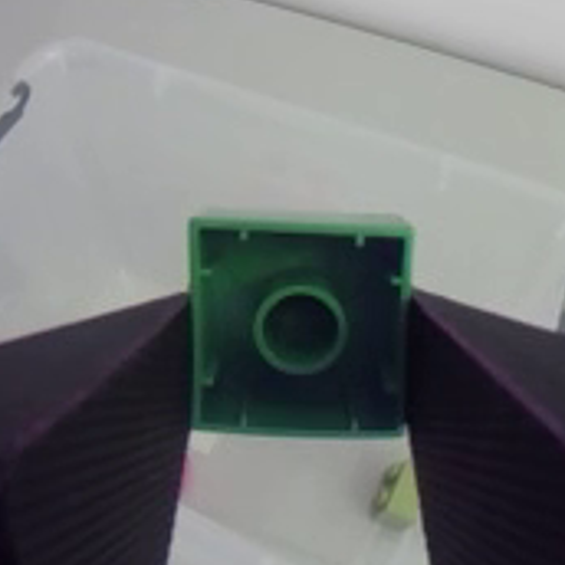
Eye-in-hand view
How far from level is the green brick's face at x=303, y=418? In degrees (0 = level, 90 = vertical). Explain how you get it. Normal (right, down, forward): (-0.04, 0.18, -0.98)
Up: (-0.03, -0.51, -0.86)
Result: 41°
